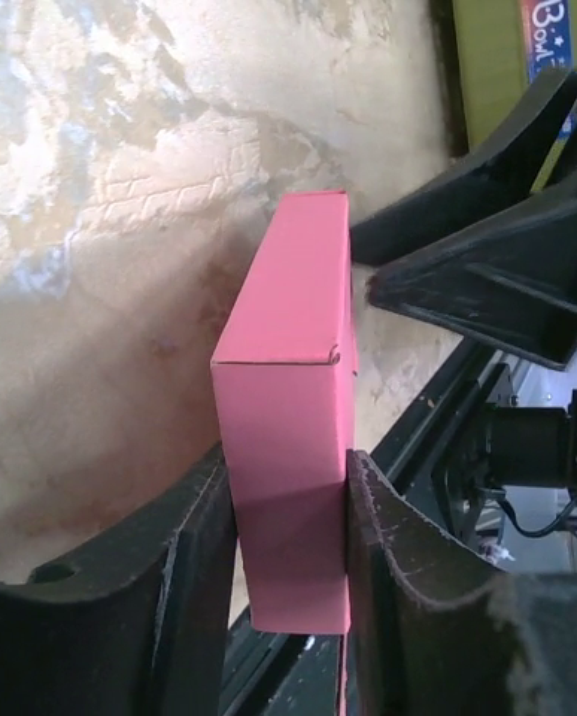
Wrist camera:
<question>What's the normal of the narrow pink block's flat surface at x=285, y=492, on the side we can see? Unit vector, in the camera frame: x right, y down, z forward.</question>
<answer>x=-0.10, y=0.47, z=-0.88</answer>
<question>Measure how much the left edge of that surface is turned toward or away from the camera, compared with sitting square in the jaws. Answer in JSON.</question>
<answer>{"direction": "away", "degrees": 3}</answer>
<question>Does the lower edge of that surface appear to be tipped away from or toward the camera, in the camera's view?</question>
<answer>away</answer>
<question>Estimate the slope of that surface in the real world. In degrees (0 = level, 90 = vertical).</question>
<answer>66°</answer>
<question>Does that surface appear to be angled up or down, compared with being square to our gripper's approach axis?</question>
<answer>up</answer>
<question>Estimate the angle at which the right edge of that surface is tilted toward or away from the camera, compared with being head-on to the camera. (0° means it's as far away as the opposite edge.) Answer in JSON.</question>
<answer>{"direction": "toward", "degrees": 7}</answer>
